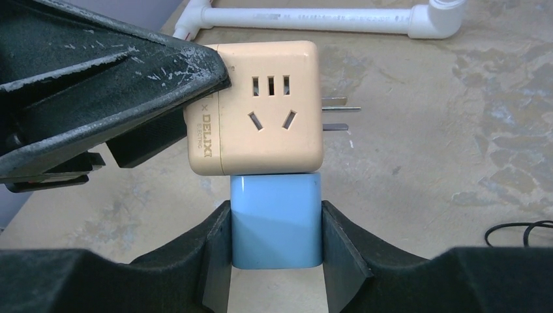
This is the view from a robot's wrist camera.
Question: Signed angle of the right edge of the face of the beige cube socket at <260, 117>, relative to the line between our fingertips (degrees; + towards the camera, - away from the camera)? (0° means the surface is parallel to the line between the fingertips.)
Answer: -2

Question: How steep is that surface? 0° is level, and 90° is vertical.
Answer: 31 deg

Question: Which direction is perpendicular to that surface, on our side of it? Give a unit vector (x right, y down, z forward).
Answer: [0.02, -0.03, -1.00]

